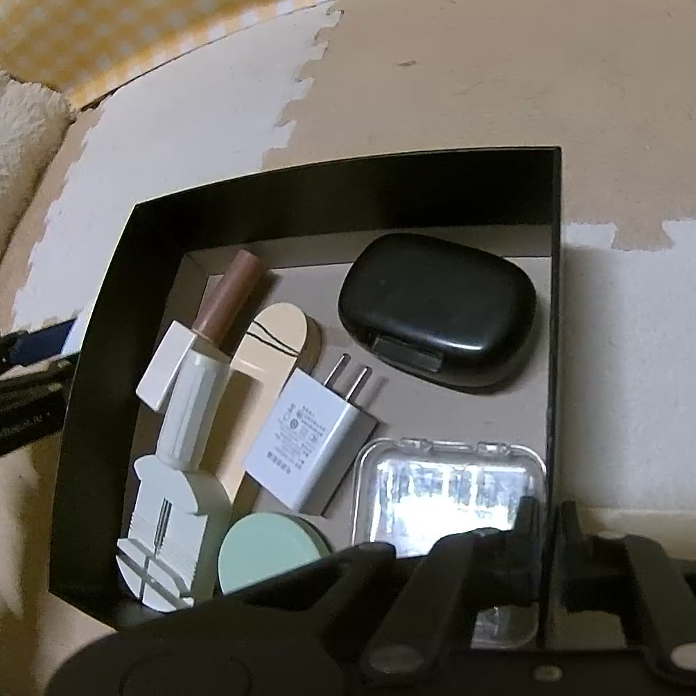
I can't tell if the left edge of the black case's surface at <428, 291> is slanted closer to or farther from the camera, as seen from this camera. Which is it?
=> Farther.
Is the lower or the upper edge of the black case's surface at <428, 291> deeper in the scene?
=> Upper.
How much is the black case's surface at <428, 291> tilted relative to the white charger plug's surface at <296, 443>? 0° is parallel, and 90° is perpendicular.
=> 1 degree.
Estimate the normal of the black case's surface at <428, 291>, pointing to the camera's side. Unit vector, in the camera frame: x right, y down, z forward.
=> (-0.40, -0.34, -0.85)
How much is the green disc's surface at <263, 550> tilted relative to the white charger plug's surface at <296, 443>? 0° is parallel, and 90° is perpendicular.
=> 3 degrees.
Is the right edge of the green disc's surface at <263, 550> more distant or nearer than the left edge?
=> Nearer.
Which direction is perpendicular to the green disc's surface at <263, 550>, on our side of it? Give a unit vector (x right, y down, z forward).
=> (-0.38, -0.40, -0.83)
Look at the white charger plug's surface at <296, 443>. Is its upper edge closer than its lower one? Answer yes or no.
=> No.
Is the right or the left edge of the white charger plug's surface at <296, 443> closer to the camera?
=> Right.
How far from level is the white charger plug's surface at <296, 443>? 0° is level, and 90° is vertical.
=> 2 degrees.
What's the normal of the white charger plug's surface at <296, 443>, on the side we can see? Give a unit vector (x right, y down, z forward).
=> (-0.39, -0.35, -0.85)
